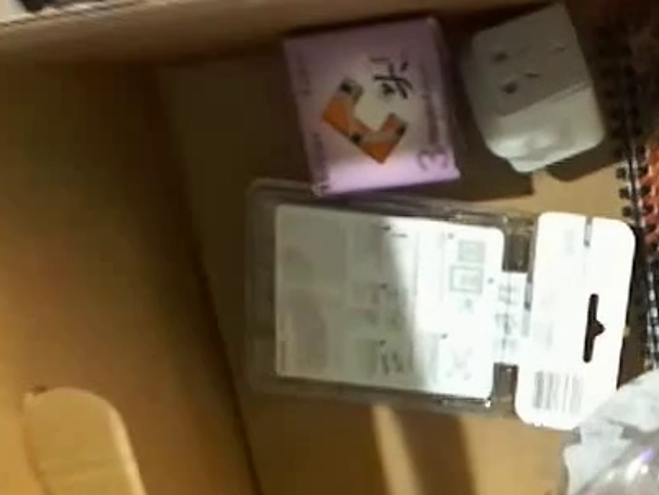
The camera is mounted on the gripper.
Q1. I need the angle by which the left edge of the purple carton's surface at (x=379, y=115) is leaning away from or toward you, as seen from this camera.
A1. 8° away from me

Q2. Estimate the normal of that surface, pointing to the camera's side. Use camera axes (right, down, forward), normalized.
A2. x=-0.18, y=0.15, z=-0.97

